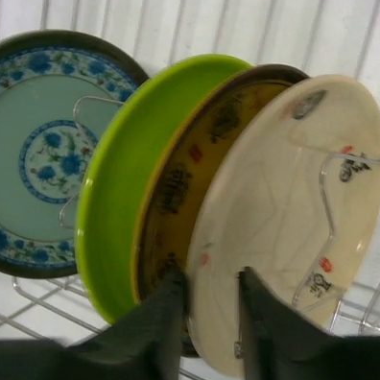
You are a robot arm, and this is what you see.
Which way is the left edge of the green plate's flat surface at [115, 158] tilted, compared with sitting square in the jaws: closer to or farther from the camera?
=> Closer to the camera.
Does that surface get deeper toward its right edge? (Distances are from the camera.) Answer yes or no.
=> Yes.
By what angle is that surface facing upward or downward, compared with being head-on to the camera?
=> Downward by 12 deg.
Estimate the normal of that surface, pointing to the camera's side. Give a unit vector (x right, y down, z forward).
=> [0.66, 0.24, -0.71]
